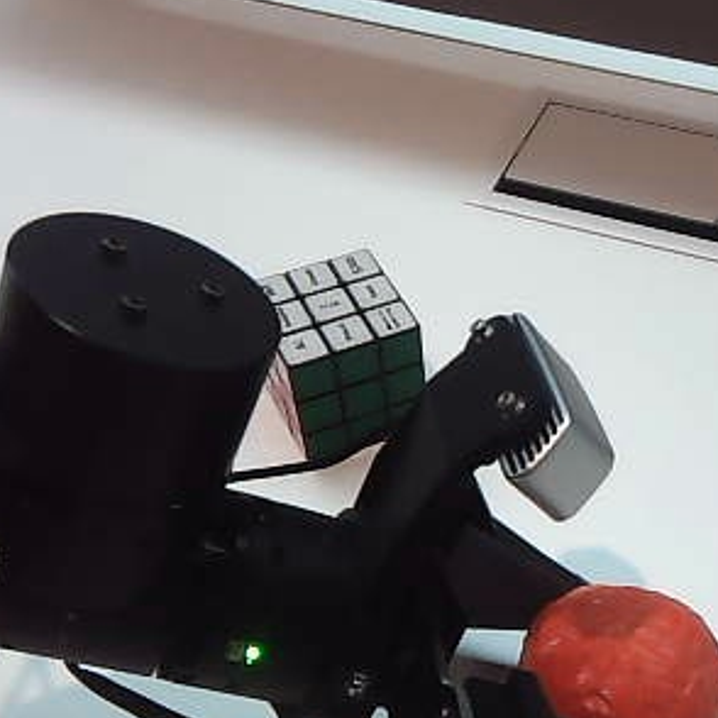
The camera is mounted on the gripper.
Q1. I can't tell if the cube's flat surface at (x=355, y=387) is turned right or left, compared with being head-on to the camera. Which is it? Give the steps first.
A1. Normal (right, down, forward): [0.31, 0.60, -0.73]
Result: right

